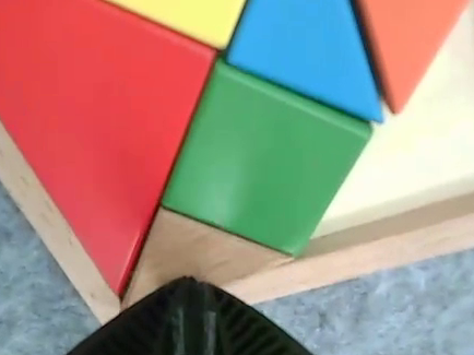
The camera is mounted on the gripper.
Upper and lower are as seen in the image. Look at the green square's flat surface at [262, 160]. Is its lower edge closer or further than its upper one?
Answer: Further
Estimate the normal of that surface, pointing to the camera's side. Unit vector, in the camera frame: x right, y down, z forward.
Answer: (-0.05, 0.46, -0.89)
